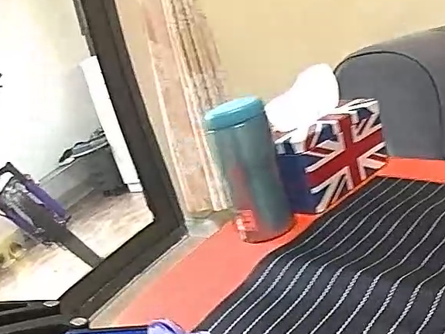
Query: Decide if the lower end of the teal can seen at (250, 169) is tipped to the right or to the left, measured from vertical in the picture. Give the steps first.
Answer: Ends: lower (271, 238); upper (231, 100)
Result: To the right
